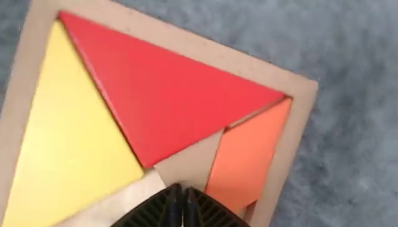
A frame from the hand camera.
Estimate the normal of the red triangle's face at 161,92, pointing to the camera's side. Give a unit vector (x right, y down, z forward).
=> (0.14, 0.02, -0.99)
